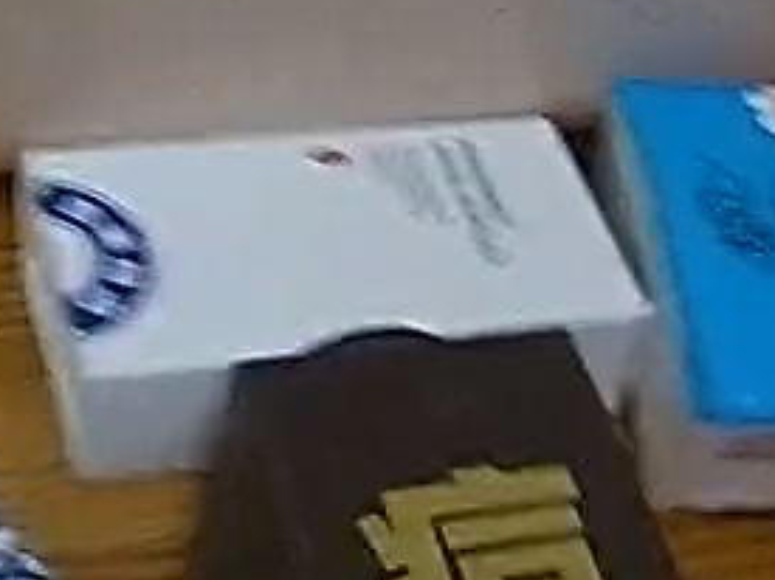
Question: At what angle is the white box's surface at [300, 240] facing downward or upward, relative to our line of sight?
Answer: 45 degrees up.

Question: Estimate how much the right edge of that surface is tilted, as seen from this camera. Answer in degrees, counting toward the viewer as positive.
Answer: -11

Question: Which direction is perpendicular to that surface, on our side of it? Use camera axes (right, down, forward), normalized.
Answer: [0.17, -0.68, -0.71]

